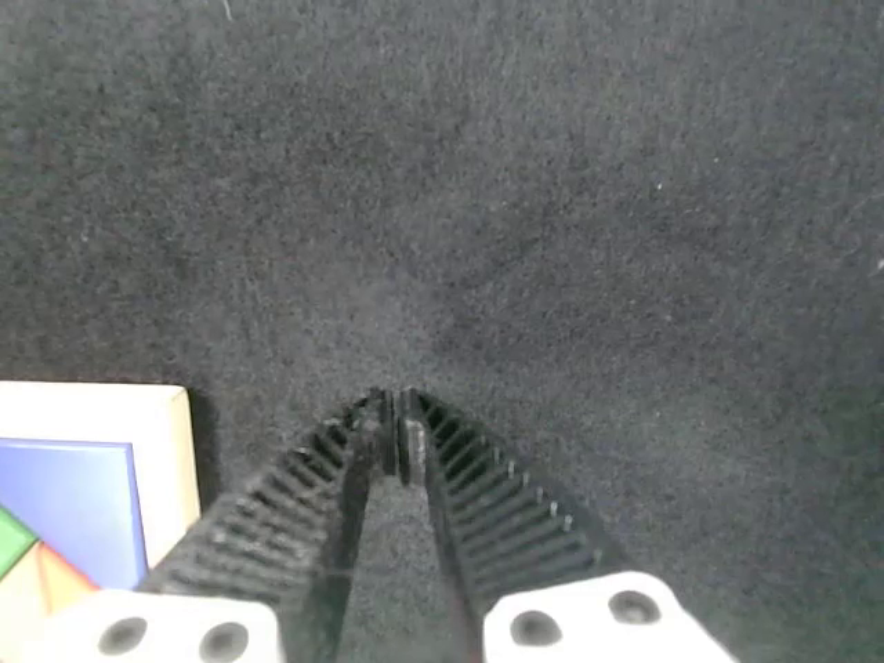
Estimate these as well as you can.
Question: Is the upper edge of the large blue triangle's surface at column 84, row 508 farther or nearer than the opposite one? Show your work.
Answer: Normal (right, down, forward): [-0.02, 0.25, -0.97]
Result: nearer

